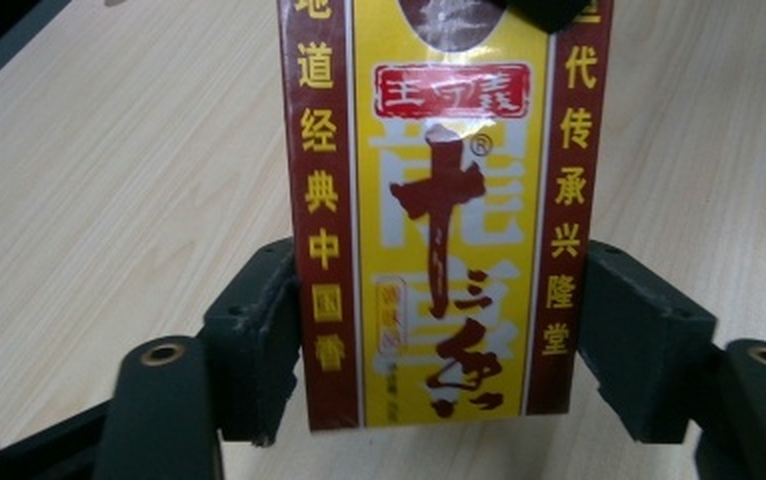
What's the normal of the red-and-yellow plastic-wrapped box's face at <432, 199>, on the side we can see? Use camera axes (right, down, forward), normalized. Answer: (0.02, 0.26, -0.97)
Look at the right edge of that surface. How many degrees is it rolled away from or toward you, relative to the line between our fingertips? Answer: Away from me by 3 degrees.
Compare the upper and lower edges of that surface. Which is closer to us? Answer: The upper edge.
